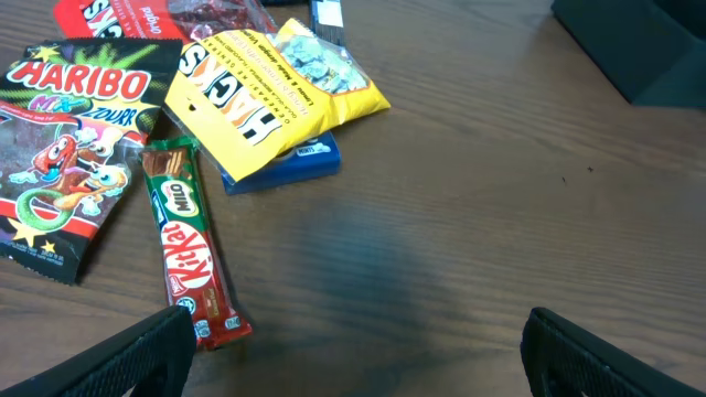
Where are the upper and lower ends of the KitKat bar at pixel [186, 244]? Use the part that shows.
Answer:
[158, 141] and [214, 348]
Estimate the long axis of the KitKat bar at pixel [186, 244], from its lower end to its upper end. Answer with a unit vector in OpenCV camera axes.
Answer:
(-0.43, -0.79, 0.43)
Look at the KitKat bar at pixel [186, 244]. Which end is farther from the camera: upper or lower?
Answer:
the upper end
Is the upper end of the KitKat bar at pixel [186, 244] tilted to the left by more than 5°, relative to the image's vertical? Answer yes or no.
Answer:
yes
